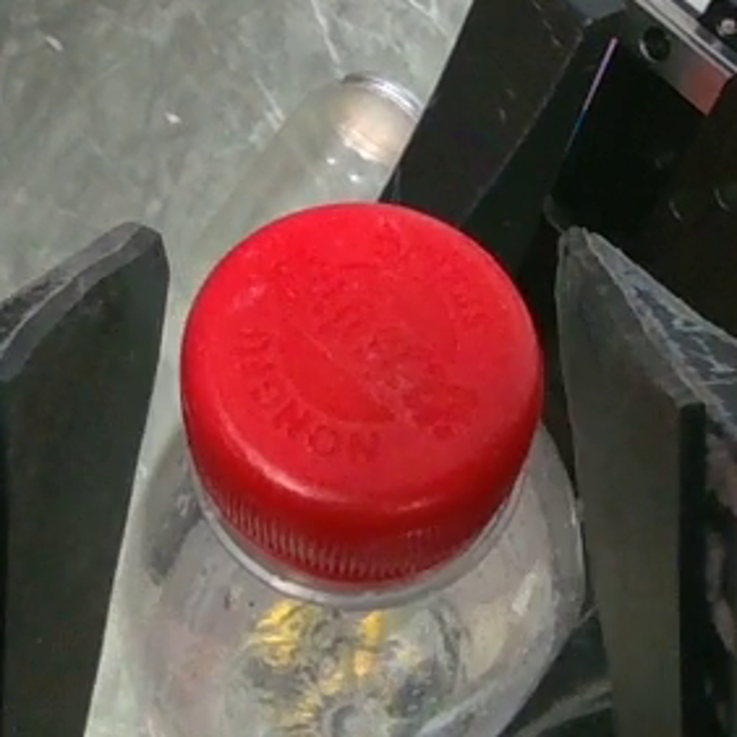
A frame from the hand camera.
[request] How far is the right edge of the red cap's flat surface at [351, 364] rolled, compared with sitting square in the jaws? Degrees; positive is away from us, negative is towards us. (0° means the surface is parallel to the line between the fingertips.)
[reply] 8
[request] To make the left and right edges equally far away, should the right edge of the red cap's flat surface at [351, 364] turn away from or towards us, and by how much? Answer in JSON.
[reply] {"turn": "towards", "degrees": 6}
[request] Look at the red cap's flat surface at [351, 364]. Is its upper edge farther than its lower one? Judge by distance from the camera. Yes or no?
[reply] yes
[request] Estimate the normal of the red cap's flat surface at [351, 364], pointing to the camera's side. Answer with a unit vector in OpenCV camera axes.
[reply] x=0.11, y=-0.36, z=-0.93
